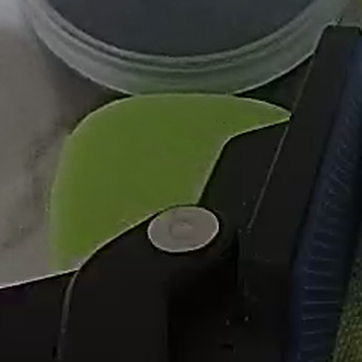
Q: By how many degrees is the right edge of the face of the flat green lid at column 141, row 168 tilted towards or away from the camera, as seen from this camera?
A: 7° towards
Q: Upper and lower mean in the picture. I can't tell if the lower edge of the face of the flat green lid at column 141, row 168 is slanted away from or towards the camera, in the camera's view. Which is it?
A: Towards
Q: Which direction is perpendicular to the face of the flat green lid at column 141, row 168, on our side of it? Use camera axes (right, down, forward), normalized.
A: x=-0.07, y=-0.41, z=-0.91
